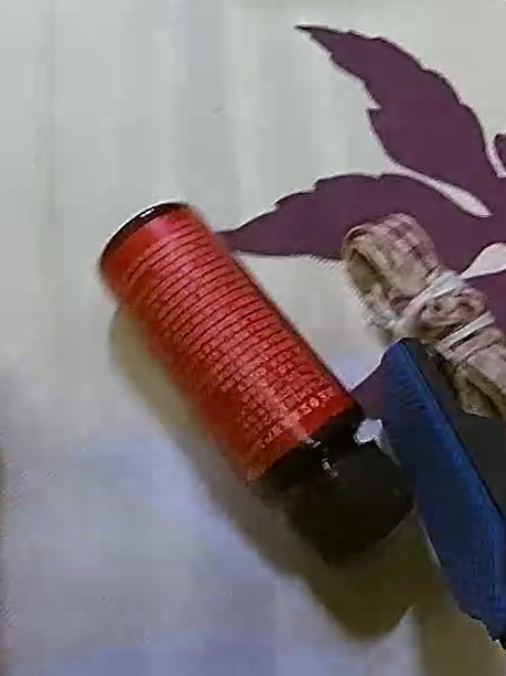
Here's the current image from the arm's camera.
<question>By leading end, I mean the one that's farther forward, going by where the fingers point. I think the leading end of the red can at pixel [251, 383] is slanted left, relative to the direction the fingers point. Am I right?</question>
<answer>yes</answer>
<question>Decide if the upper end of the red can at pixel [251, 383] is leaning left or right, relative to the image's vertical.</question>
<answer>left</answer>
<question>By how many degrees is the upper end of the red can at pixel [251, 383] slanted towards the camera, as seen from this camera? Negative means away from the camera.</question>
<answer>-8</answer>
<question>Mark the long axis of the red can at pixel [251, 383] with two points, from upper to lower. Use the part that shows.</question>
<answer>[133, 219] and [372, 544]</answer>
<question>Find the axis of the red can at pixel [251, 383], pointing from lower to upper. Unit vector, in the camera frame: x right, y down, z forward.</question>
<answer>(-0.59, -0.79, 0.18)</answer>
